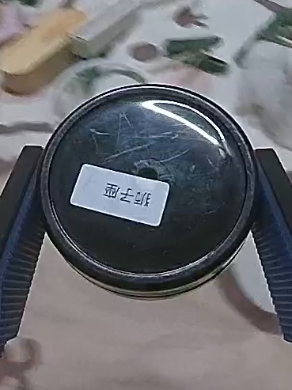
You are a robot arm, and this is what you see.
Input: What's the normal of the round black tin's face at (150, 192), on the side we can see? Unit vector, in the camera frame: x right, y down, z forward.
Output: [-0.04, -0.33, -0.94]
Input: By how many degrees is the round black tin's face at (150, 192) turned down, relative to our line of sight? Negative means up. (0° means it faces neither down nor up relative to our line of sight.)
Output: -19
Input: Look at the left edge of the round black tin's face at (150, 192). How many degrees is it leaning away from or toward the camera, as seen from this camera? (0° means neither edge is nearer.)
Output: 2 degrees away
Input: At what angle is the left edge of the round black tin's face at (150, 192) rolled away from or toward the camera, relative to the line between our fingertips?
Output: 2 degrees away
